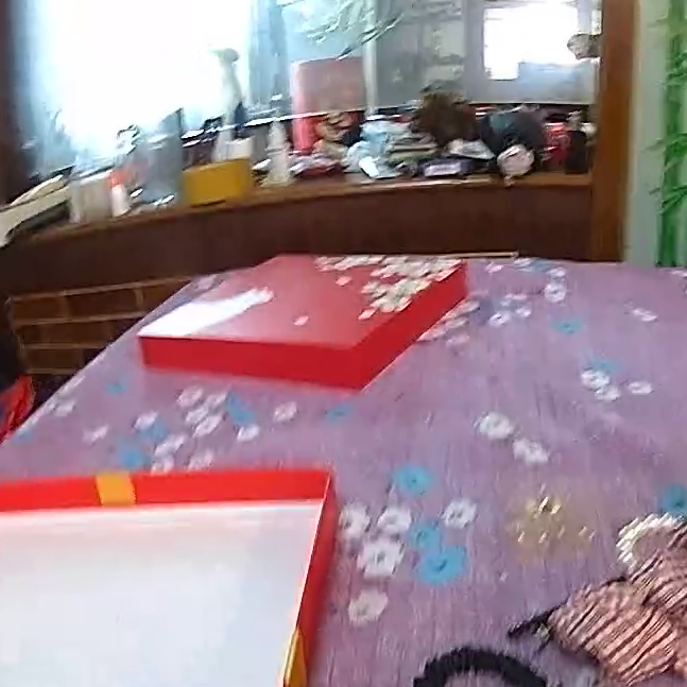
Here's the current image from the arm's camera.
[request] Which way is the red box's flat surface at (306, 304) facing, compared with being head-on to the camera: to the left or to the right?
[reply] Left.
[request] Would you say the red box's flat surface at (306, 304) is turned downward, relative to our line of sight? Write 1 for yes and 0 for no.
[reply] 0
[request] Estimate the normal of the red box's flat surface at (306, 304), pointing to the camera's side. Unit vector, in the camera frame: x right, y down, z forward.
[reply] x=-0.12, y=-0.92, z=-0.38
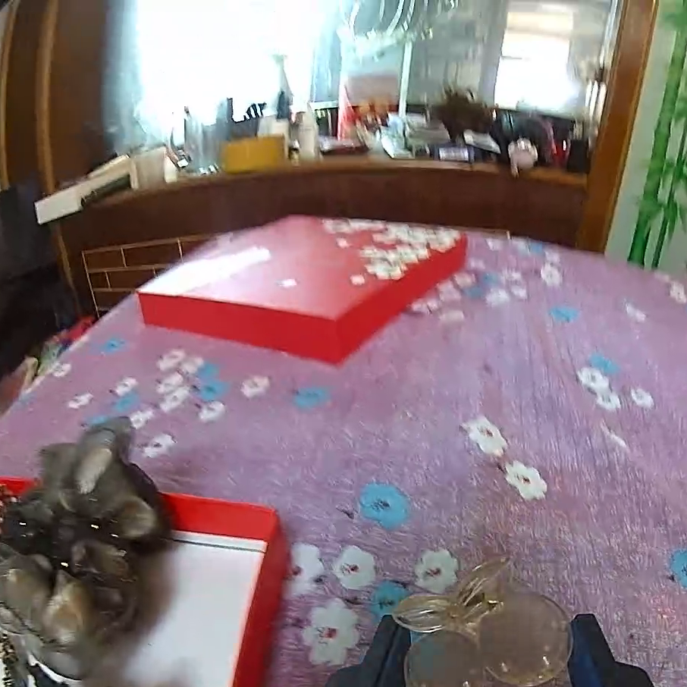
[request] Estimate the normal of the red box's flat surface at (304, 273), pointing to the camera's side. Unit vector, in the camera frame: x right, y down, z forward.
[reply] x=-0.07, y=-0.87, z=-0.49
